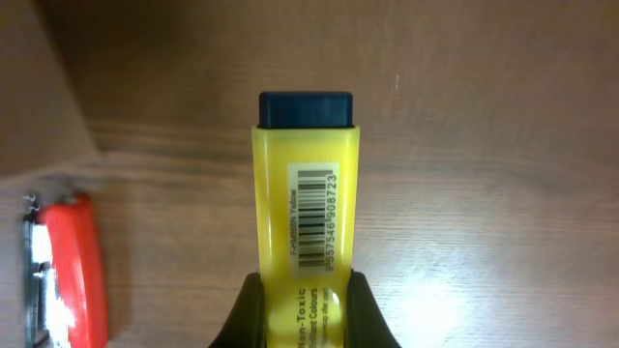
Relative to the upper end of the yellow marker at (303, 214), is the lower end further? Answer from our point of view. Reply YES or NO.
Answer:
YES
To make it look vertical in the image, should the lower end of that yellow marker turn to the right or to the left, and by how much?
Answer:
0°
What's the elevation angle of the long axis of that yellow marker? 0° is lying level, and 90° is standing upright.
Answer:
4°
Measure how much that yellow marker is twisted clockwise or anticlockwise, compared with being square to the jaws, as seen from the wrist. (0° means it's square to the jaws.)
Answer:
0°
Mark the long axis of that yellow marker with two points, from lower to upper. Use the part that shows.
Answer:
(302, 347) and (304, 93)
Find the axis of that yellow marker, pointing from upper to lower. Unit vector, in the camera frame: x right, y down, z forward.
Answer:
[-0.01, 0.97, 0.25]
